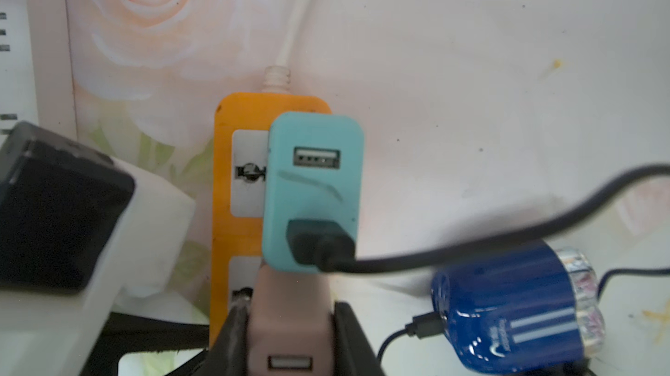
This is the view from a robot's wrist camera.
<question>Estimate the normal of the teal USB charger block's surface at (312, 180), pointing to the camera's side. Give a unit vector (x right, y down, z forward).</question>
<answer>(0.14, 0.05, -0.99)</answer>
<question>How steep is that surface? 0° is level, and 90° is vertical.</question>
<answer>12 deg</answer>
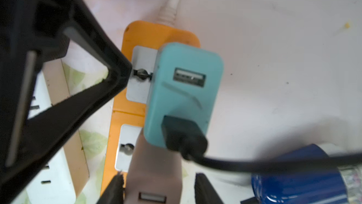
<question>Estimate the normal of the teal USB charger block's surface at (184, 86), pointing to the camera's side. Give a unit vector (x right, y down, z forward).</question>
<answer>(0.15, 0.24, -0.96)</answer>
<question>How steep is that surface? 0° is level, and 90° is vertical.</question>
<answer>7 deg</answer>
